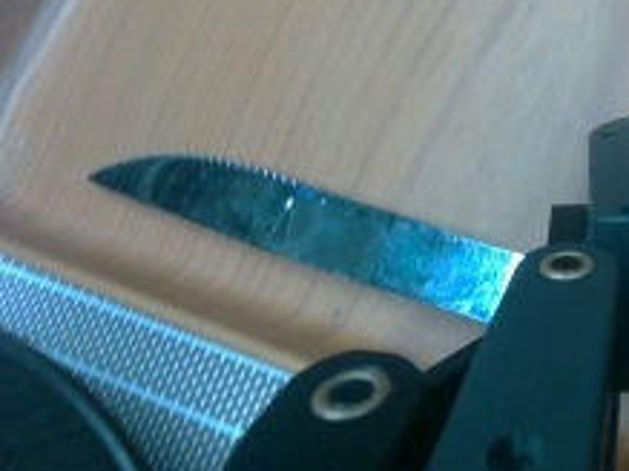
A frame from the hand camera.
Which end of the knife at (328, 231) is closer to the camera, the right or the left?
right
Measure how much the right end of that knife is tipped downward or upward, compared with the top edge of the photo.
down by 18 deg
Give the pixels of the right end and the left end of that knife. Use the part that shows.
(510, 290) and (99, 156)
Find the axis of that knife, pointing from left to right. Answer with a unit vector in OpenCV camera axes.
x=0.72, y=0.27, z=-0.64
